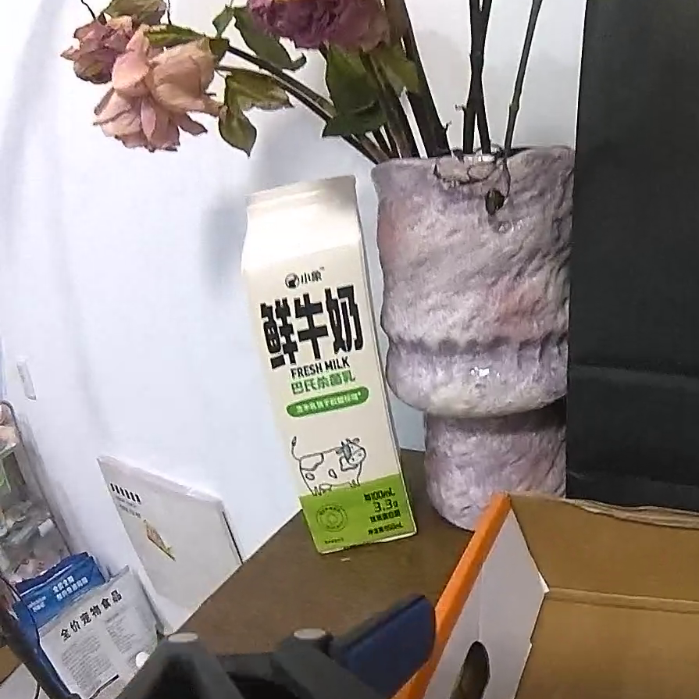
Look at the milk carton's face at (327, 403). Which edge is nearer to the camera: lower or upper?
Upper.
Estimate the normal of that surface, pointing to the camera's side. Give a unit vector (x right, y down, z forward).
(-0.03, 0.29, -0.96)
